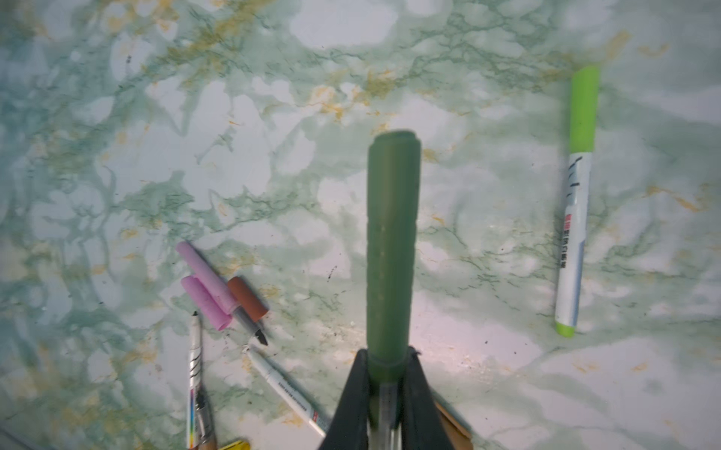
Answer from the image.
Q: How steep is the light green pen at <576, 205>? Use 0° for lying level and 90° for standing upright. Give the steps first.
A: Ends: upper <588, 65>; lower <565, 336>
Axis, lower to upper (right, down, forward): [0.02, -0.99, -0.11]
Up: [-0.36, 0.08, -0.93]
Result: 1 deg
